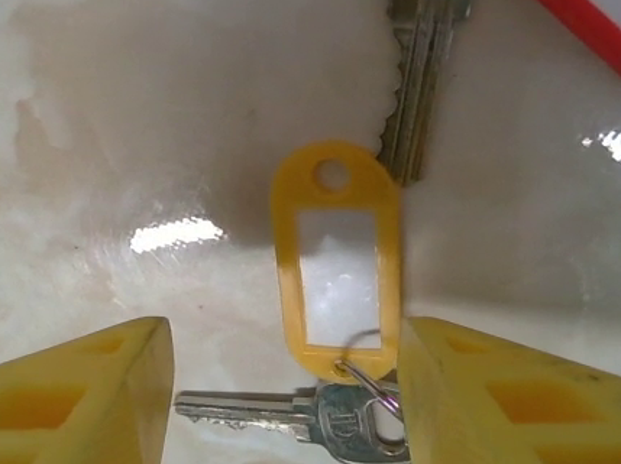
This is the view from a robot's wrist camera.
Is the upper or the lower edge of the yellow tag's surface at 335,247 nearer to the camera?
Upper

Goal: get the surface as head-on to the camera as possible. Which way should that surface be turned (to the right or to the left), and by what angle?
Turn it right by 10 deg

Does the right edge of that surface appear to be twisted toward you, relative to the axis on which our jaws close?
Yes

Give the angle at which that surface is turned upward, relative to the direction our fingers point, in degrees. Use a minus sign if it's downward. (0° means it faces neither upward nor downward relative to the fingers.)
4

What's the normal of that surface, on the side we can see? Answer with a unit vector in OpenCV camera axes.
x=-0.19, y=0.52, z=-0.83

